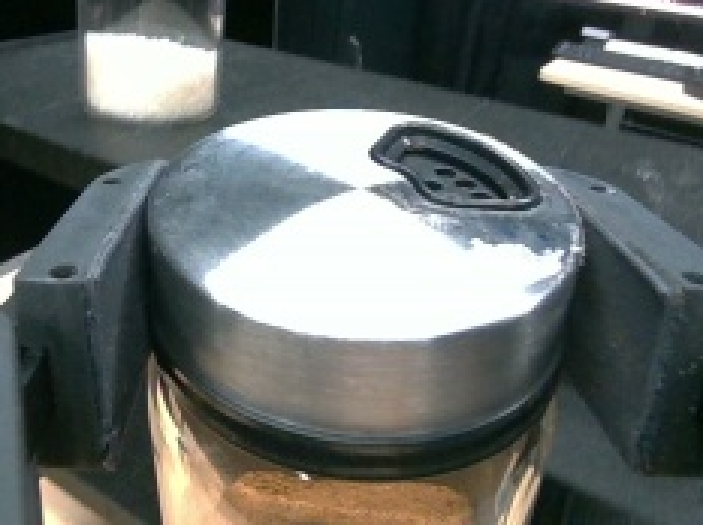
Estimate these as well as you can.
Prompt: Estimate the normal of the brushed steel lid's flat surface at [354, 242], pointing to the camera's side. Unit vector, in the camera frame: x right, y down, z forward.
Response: (0.06, -0.76, -0.64)

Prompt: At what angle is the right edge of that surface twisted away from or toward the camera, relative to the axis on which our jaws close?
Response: 0°

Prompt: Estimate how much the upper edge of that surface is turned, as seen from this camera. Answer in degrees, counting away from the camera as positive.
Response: 51

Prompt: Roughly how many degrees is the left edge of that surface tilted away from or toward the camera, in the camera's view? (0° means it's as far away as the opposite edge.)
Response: 6° toward the camera

